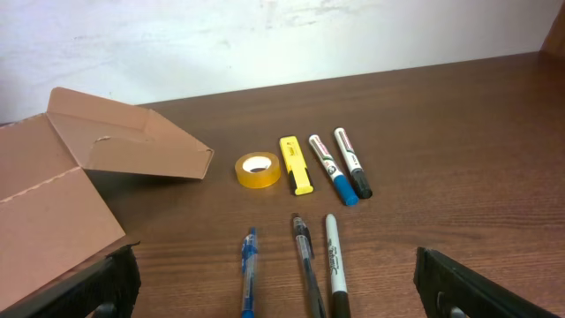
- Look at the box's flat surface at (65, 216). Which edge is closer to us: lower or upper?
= upper
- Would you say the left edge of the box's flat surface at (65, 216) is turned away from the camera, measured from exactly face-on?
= no
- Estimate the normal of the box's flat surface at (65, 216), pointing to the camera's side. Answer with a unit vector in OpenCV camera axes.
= [0.75, 0.38, -0.54]
